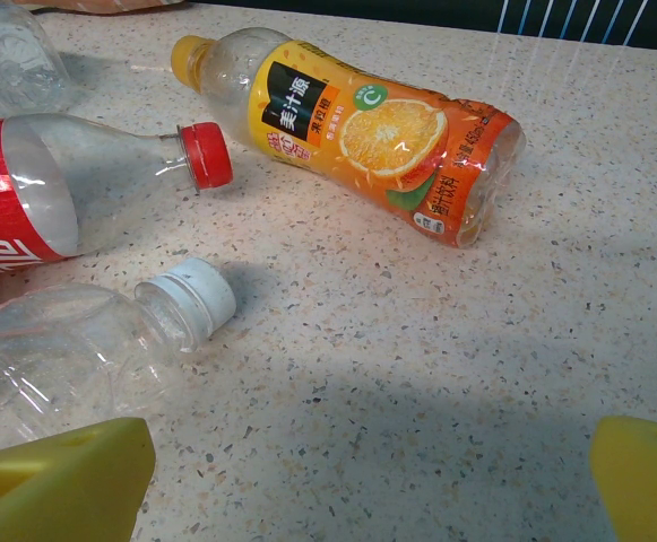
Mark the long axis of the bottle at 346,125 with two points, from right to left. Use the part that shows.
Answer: 499,196 and 173,47
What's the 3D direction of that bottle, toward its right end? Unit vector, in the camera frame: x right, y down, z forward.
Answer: x=0.76, y=0.48, z=-0.43
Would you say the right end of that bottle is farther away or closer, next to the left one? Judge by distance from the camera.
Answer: closer
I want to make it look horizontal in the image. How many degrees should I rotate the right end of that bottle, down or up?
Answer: turn it 25° up
